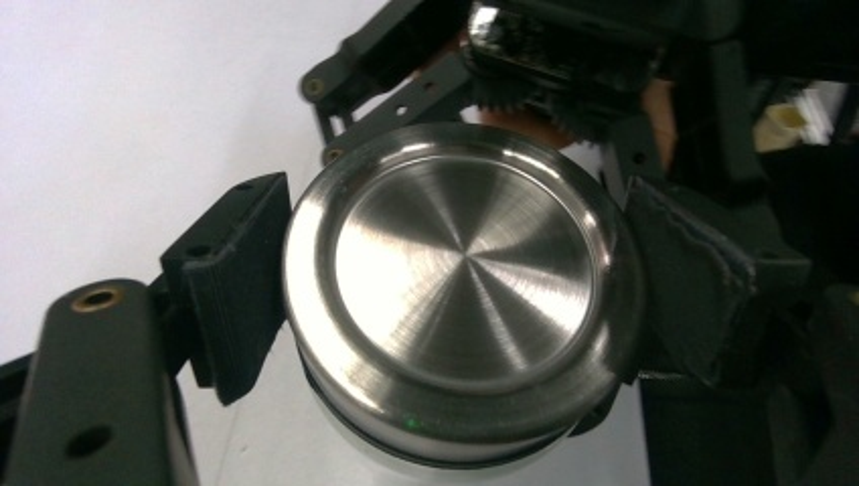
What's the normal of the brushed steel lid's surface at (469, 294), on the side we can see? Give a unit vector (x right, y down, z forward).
x=0.04, y=-0.45, z=-0.89
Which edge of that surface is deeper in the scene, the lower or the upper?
The upper edge.
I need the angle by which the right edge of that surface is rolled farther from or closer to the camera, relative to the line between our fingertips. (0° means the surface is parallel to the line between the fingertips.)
2 deg farther from the camera.
